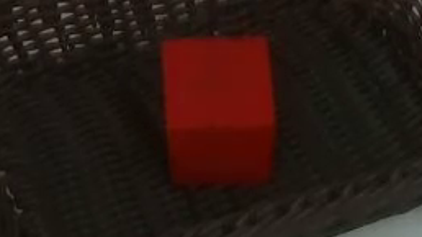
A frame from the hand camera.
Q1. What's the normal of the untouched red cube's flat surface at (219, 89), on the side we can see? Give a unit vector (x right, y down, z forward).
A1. (-0.01, -0.60, -0.80)

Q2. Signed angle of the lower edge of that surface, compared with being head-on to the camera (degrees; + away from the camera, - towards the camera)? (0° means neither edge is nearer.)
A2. -38

